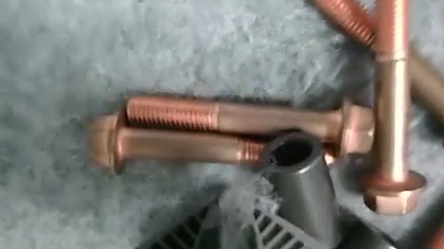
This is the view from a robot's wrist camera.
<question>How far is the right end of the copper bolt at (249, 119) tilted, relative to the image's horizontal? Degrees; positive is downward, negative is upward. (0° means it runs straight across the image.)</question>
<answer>6</answer>
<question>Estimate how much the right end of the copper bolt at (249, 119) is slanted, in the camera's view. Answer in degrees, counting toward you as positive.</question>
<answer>5</answer>
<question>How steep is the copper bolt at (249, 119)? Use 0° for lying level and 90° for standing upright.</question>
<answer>3°.</answer>
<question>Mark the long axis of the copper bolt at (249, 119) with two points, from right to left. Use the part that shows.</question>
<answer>(373, 131) and (126, 107)</answer>
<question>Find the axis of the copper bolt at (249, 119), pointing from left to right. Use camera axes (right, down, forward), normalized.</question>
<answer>x=0.99, y=0.10, z=-0.13</answer>
